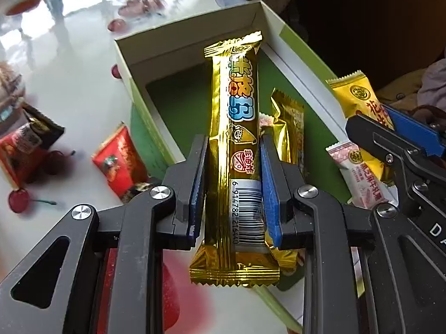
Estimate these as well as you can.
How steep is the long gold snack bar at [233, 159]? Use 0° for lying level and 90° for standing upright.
4 degrees.
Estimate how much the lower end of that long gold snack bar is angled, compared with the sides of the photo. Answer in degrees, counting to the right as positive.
0
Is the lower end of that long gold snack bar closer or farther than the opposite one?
Closer.
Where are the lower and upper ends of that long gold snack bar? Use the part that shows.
[233, 285] and [232, 31]
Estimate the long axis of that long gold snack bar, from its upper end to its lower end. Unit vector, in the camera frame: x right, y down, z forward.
x=-0.01, y=0.97, z=-0.25
